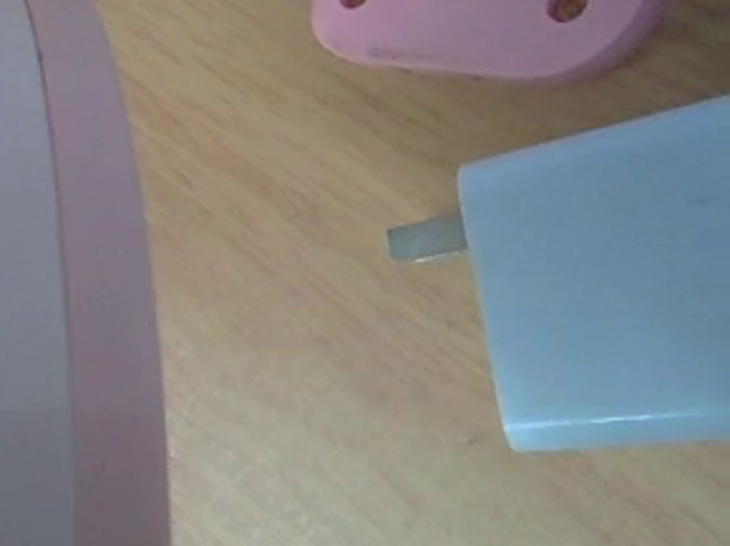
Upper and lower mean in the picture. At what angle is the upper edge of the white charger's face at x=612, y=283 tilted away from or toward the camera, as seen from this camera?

toward the camera by 1 deg

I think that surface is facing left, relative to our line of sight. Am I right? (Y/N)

Y

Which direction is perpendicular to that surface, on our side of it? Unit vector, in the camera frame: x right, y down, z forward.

(-0.35, 0.02, -0.94)

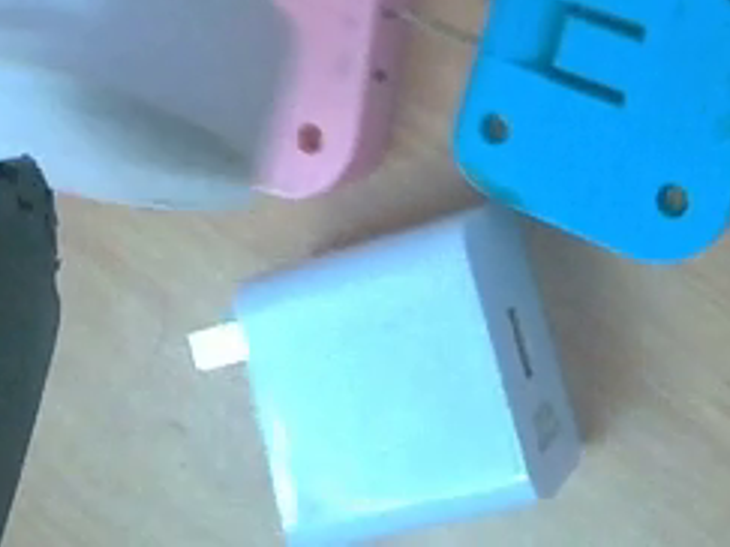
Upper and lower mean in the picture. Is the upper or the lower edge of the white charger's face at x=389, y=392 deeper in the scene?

the lower edge

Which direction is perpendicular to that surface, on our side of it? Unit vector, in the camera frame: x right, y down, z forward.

(-0.44, 0.17, -0.88)

